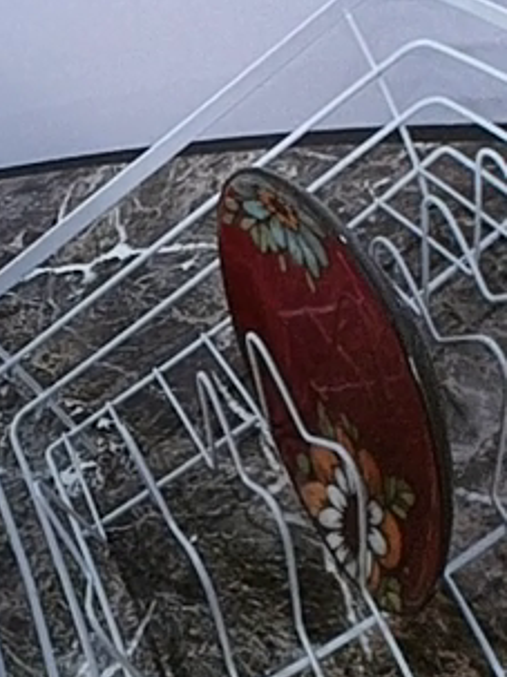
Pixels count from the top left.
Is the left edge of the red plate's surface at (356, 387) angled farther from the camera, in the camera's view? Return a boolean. true
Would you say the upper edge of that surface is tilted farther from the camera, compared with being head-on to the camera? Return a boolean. false
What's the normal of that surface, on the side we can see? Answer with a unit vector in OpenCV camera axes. (-0.87, 0.39, -0.31)
